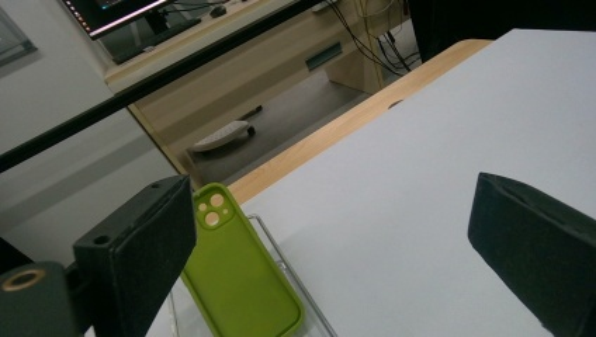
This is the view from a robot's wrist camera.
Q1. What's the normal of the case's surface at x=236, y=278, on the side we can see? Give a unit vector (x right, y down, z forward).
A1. [0.00, -0.28, -0.96]

